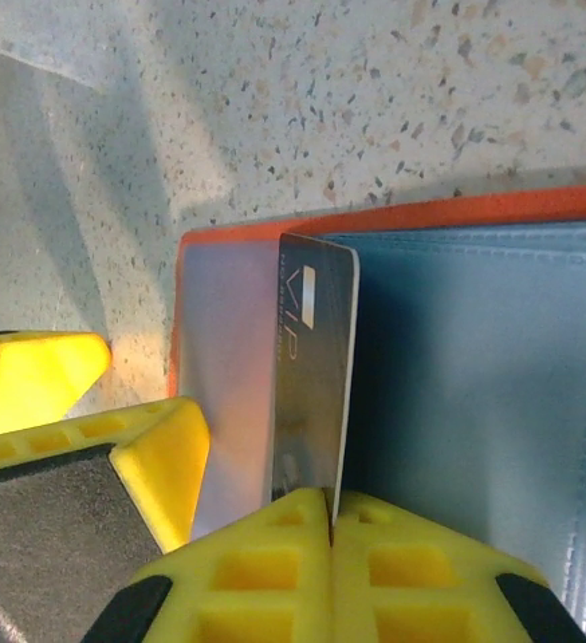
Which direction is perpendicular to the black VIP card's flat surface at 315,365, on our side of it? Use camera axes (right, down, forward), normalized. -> x=-0.96, y=-0.02, z=-0.26
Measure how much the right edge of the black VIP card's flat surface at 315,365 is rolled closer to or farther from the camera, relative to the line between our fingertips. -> closer by 71°
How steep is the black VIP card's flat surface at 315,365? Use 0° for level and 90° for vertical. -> 22°
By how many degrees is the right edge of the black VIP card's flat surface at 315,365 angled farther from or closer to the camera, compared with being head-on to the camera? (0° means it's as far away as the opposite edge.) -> closer by 72°
